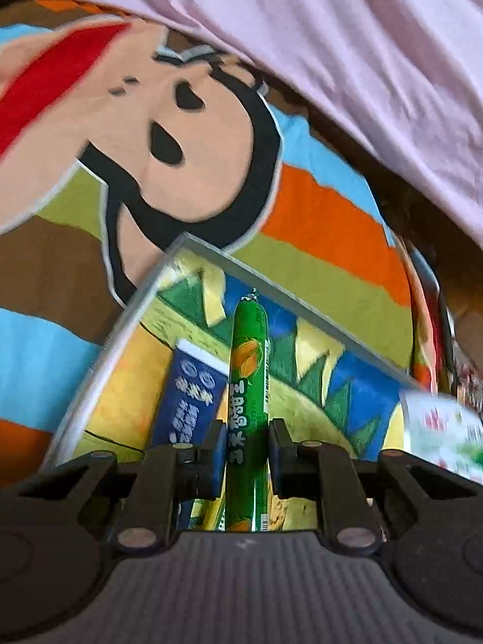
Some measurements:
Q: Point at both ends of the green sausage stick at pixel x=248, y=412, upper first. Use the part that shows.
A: x=249, y=292 and x=247, y=531
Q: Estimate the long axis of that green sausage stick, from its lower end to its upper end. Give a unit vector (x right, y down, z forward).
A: x=0.01, y=-0.84, z=0.53
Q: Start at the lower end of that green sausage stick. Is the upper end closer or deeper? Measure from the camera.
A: Deeper.
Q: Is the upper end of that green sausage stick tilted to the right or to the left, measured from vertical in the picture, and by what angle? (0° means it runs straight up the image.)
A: 0°.
